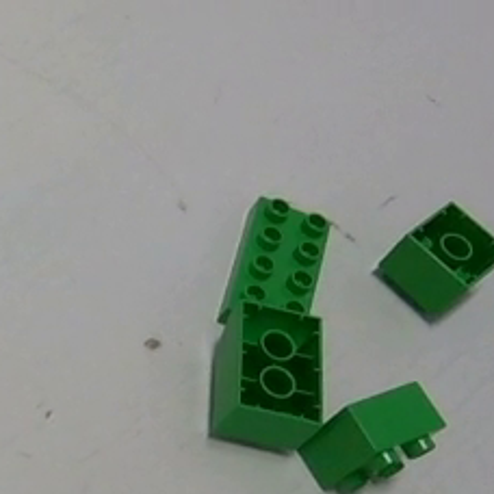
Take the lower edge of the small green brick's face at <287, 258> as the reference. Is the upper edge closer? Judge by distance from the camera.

no

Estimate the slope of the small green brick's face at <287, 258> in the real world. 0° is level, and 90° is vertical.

0 deg

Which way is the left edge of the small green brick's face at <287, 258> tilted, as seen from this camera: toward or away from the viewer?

toward

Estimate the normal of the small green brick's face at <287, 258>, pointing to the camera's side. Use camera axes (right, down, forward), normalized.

(0.43, -0.62, -0.66)

